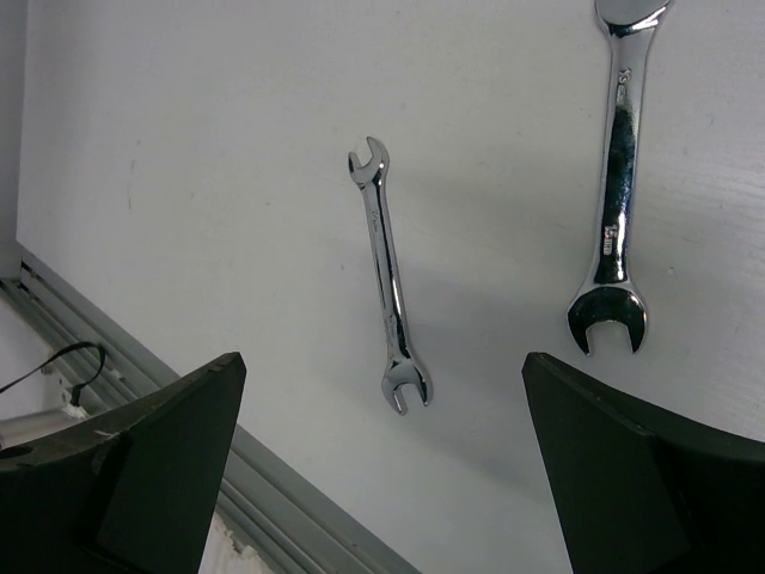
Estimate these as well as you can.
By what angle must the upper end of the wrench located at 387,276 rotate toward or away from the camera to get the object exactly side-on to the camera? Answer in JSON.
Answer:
{"turn": "toward", "degrees": 5}
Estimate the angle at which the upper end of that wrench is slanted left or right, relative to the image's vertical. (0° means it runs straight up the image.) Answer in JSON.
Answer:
{"direction": "left", "degrees": 9}
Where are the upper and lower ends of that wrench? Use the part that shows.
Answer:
365,137 and 408,413
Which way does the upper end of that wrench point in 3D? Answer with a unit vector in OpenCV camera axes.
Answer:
[-0.15, -0.99, 0.05]
